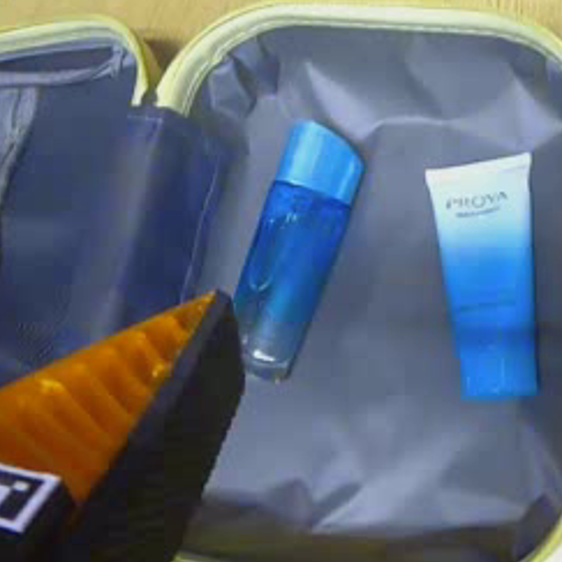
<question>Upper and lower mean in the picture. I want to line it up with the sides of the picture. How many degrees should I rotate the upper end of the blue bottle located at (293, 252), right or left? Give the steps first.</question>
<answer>Ends: upper (329, 126); lower (258, 377)
Result: turn it left by 16 deg</answer>
